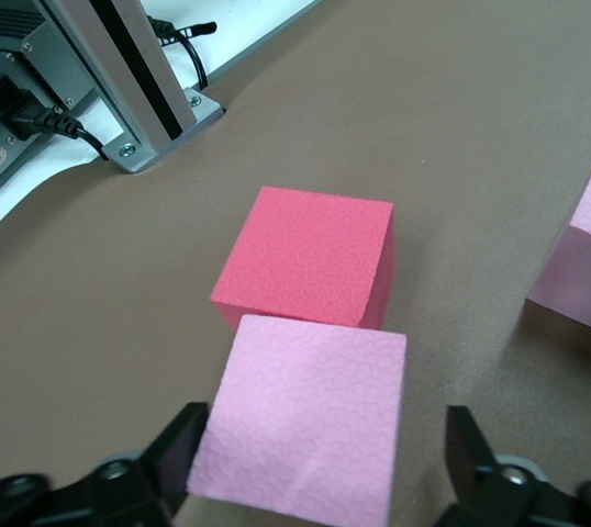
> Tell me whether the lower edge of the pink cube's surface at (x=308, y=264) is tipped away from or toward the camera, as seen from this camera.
toward
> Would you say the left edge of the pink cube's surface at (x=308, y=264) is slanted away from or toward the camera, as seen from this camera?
away
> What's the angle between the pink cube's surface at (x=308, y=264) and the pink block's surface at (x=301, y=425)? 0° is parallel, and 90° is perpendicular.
1 deg
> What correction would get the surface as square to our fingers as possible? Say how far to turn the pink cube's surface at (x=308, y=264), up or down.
turn it 36 deg down
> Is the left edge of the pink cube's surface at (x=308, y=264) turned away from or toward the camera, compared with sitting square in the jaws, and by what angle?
5 deg away
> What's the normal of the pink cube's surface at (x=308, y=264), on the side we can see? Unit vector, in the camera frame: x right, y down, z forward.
[-0.22, -0.52, -0.82]
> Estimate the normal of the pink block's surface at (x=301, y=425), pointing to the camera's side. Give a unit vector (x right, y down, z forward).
[-0.21, -0.52, -0.83]
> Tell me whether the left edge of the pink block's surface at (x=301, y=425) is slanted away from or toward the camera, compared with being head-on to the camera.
away
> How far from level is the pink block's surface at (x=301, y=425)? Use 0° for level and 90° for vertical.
0 deg
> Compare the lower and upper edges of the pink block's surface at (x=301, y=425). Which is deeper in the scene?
upper
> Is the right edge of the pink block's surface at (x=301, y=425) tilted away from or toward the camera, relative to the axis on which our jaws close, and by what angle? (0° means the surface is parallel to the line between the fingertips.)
5 deg toward
